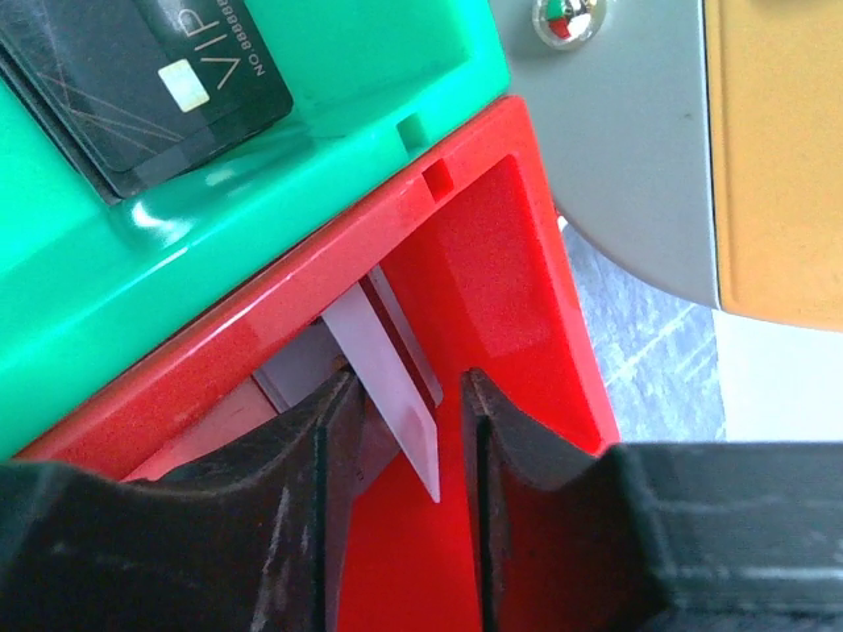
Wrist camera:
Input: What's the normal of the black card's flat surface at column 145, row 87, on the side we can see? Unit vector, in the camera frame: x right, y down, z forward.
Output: [0.67, 0.12, -0.73]
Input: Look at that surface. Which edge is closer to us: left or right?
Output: the left edge
